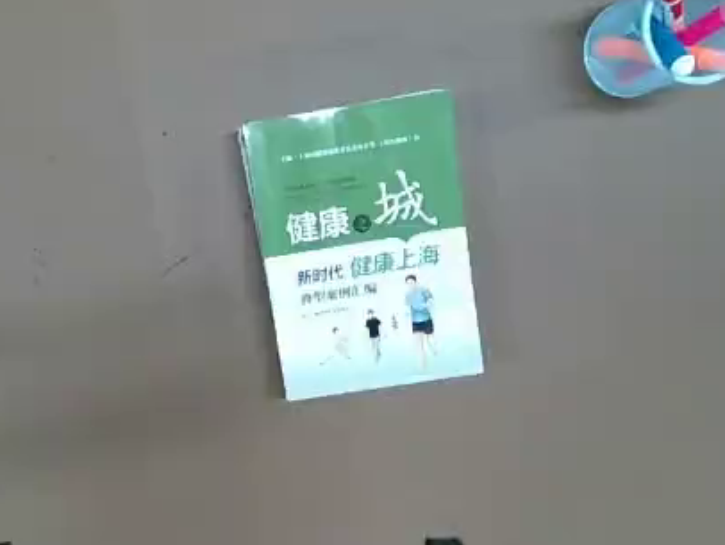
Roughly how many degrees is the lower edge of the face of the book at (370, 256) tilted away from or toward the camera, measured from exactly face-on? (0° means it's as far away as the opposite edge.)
Away by 6 degrees.

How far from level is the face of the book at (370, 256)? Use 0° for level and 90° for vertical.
2 degrees.

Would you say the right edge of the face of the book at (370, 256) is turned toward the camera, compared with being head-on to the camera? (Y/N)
N

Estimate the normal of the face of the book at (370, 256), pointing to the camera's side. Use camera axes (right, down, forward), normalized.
(0.14, 0.13, -0.98)

